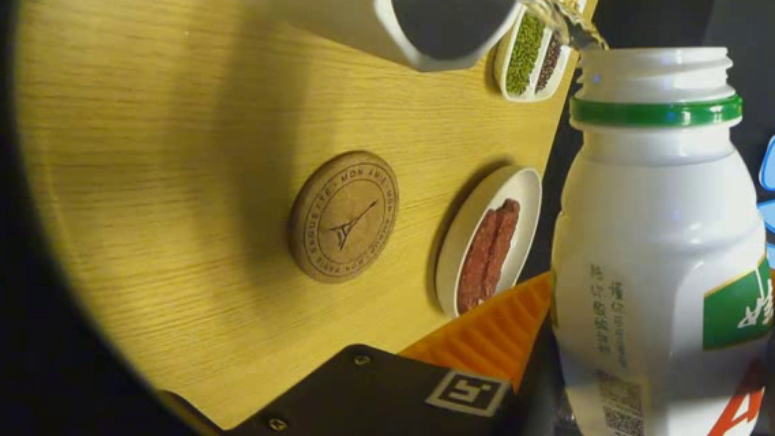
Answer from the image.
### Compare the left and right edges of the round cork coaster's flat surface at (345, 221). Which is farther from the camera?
Right.

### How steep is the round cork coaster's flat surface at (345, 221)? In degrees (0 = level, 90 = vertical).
1°.

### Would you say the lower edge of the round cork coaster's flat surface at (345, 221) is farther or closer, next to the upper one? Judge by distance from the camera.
Farther.

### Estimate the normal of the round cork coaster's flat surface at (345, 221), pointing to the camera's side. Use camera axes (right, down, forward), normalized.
[0.79, 0.32, -0.52]

